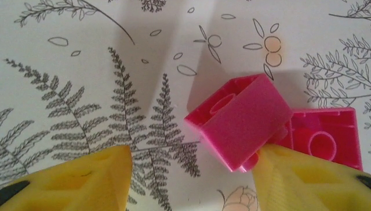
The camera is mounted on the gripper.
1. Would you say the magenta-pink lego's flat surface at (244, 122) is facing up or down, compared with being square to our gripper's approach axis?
up
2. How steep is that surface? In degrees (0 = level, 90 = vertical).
3 deg
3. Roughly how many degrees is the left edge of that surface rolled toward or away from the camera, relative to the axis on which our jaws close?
toward by 8 deg
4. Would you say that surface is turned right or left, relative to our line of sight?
right
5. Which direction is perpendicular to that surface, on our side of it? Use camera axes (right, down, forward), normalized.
x=0.11, y=-0.03, z=-0.99
